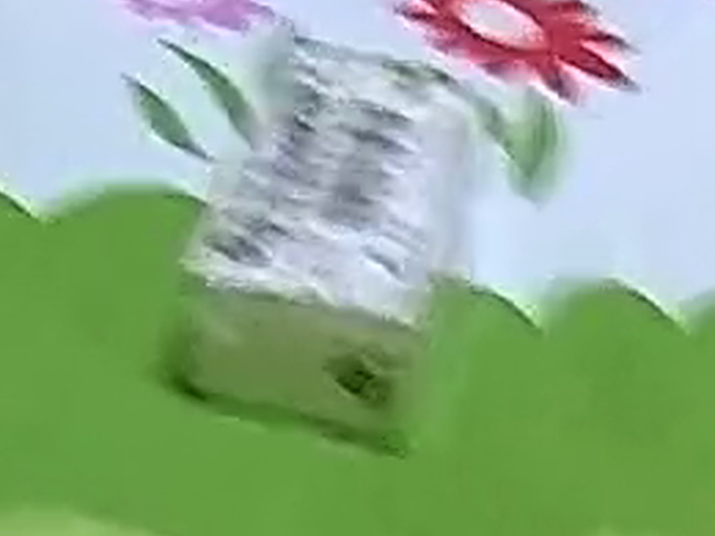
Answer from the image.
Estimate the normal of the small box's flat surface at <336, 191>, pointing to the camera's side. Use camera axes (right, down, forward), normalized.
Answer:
(0.10, -0.80, -0.59)
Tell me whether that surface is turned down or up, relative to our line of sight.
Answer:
up
